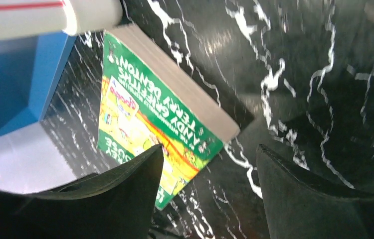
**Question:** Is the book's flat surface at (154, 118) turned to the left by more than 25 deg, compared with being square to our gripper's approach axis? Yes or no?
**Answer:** Yes

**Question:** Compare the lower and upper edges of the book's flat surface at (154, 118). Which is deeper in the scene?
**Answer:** Lower

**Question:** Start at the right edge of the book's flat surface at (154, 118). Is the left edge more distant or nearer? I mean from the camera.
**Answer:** More distant

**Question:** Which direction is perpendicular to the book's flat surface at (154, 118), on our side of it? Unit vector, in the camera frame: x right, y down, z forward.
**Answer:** (-0.65, 0.46, -0.61)

